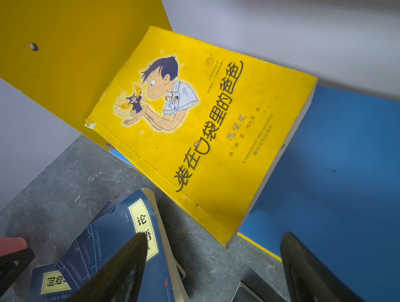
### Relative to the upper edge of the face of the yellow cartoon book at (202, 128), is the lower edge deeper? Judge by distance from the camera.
no

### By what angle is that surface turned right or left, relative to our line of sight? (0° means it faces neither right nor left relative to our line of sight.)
22 degrees left

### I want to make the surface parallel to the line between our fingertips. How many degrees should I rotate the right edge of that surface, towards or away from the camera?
turn it 17 degrees away from the camera

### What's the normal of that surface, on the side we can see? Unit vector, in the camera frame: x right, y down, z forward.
x=-0.36, y=-0.30, z=-0.88

